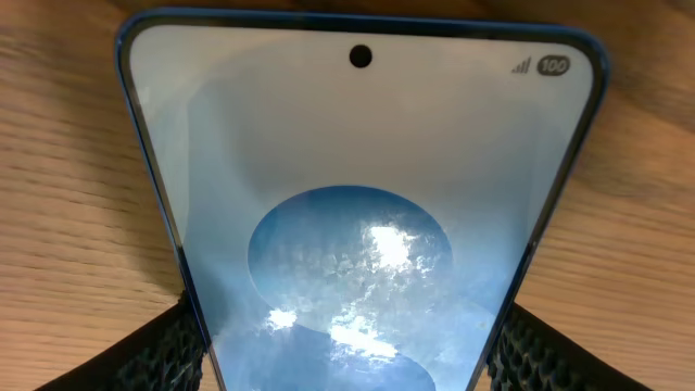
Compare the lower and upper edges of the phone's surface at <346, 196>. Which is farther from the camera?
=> Lower
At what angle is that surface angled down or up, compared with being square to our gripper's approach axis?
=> Down by 4°
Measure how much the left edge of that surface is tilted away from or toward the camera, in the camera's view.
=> 0°
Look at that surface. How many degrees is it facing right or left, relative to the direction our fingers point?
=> Right by 1°
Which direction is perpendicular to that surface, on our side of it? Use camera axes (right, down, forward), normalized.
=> (0.00, 0.49, -0.87)
